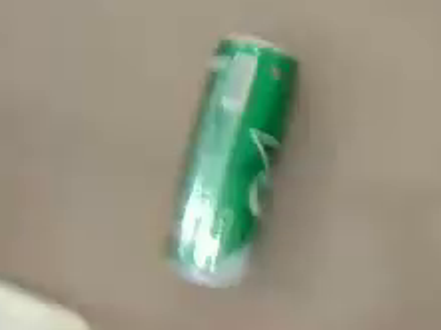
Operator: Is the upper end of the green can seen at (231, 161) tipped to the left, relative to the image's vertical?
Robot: No.
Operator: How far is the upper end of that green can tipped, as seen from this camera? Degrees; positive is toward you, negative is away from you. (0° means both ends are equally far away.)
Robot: -5
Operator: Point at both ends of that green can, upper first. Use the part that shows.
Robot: (264, 40) and (205, 284)
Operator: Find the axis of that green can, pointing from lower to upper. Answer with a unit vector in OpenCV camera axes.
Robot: (0.23, -0.97, 0.07)
